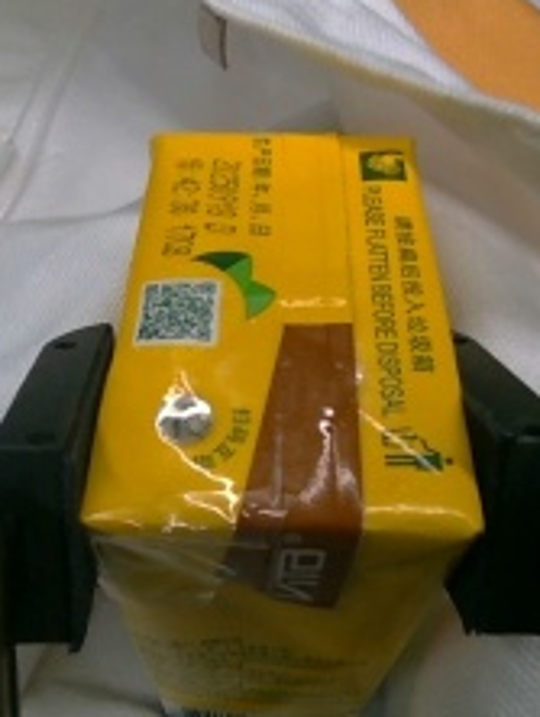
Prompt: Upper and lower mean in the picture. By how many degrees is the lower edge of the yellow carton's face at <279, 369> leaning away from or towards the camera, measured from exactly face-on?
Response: 36° towards

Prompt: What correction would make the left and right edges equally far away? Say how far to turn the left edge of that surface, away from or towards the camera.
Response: Turn it 2° away from the camera

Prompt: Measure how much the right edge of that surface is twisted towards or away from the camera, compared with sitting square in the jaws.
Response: 4° towards

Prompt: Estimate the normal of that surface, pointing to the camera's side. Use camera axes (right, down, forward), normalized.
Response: [0.02, -0.59, -0.80]

